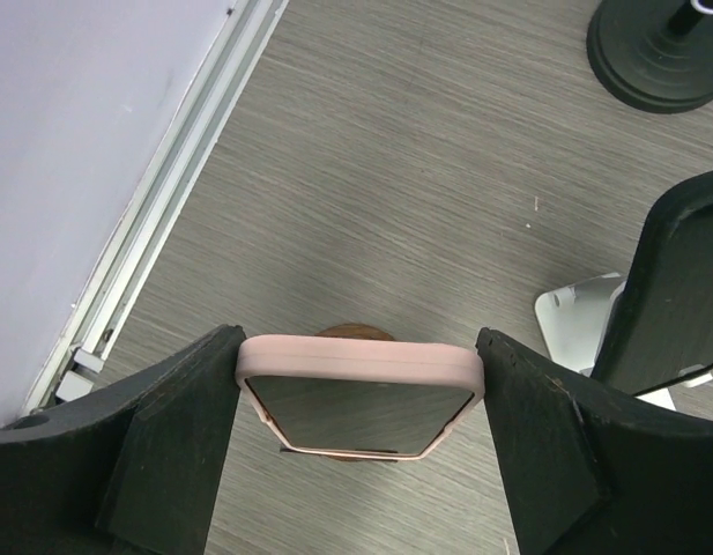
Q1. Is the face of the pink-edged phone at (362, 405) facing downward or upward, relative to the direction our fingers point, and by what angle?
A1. 10 degrees down.

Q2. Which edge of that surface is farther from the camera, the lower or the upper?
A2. Lower.

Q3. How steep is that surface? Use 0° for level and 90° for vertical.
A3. 68 degrees.

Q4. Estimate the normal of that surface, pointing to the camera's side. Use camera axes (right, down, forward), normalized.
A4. x=-0.06, y=0.87, z=-0.49

